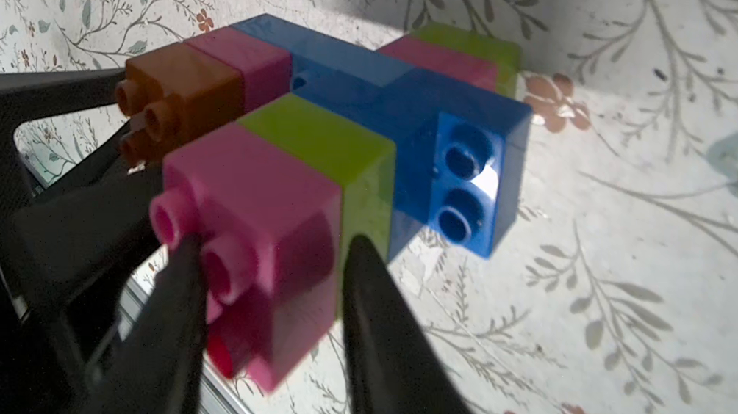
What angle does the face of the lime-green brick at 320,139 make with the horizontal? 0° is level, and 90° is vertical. 89 degrees
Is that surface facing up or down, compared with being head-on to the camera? up
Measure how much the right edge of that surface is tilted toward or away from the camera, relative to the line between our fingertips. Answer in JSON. {"direction": "away", "degrees": 1}
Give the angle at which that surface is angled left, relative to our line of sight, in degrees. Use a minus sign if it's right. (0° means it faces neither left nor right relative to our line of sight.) -5
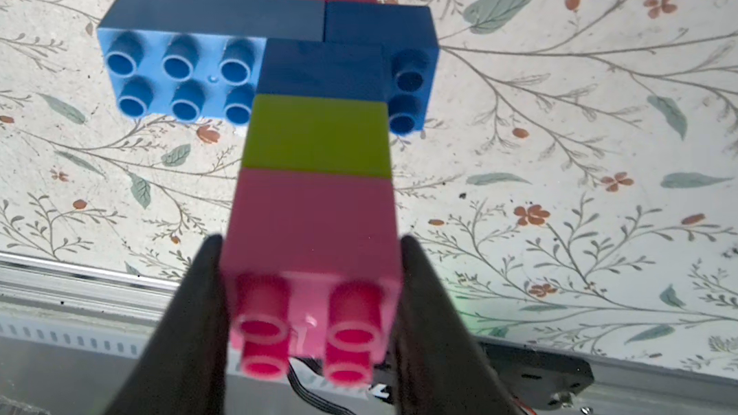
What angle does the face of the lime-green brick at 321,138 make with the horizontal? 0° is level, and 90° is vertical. 89 degrees
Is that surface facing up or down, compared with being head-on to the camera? up
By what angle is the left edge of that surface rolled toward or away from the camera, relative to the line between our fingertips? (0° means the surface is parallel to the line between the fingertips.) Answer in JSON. {"direction": "toward", "degrees": 3}
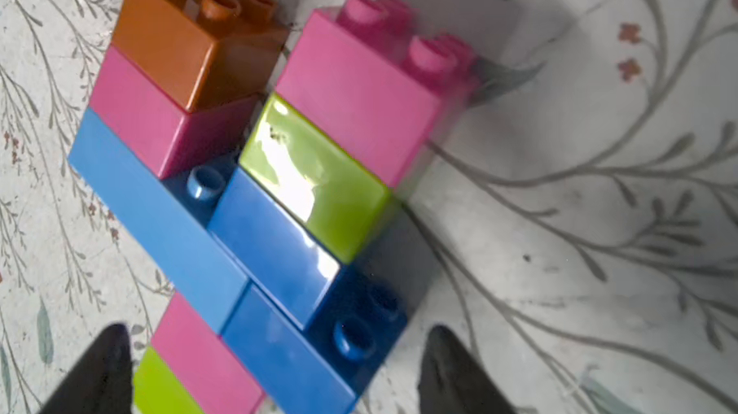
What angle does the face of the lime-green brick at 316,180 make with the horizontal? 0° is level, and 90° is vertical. 1 degree
